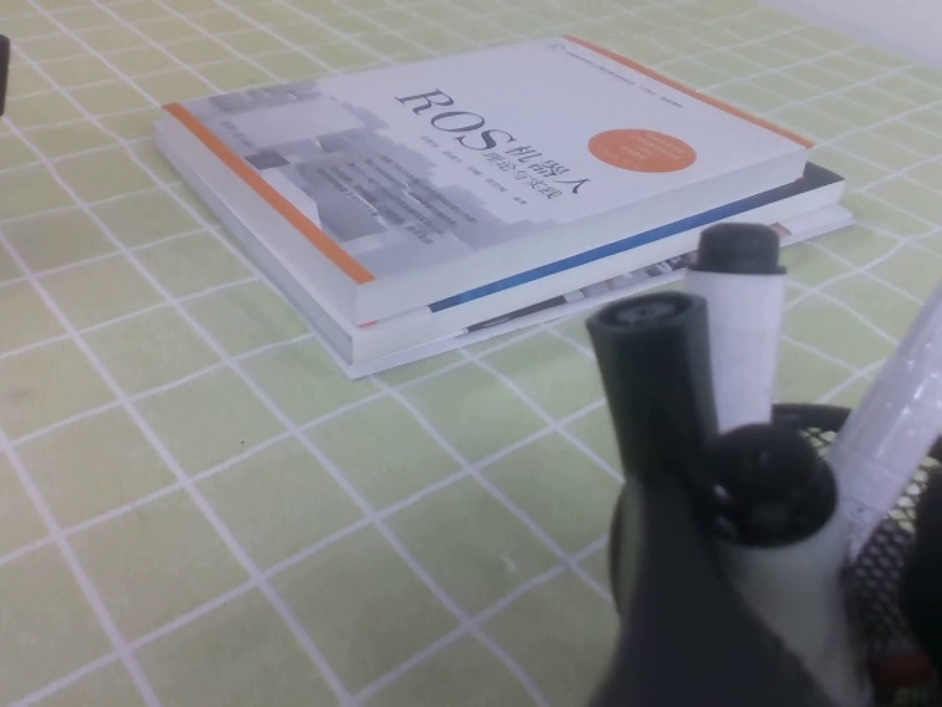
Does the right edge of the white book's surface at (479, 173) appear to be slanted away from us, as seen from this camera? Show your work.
Normal (right, down, forward): (0.08, -0.79, -0.61)
Result: yes
